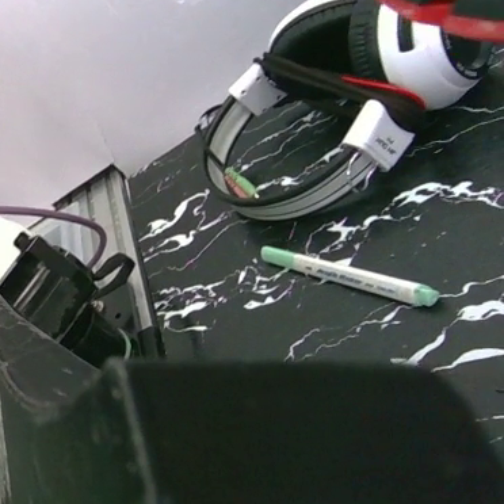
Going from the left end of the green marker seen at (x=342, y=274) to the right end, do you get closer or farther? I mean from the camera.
closer
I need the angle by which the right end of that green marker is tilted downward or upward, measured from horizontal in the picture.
15 degrees down
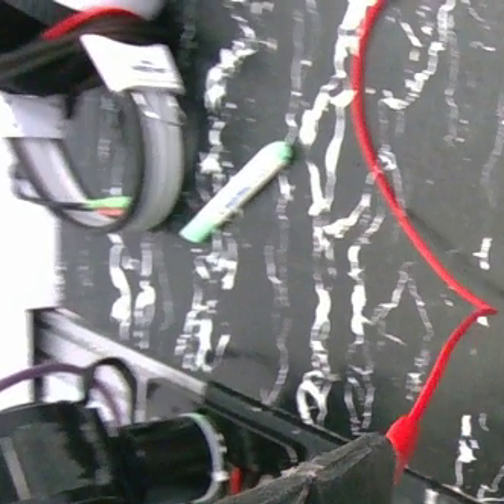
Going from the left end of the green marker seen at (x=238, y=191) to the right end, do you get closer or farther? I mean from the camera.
closer
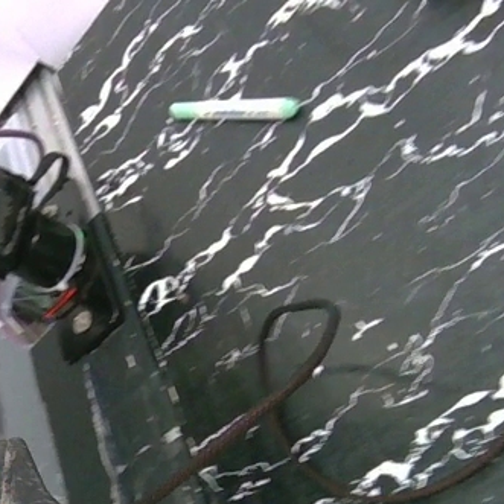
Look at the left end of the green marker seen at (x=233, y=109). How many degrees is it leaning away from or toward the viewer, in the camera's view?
46 degrees away
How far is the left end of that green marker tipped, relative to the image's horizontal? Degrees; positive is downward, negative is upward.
1
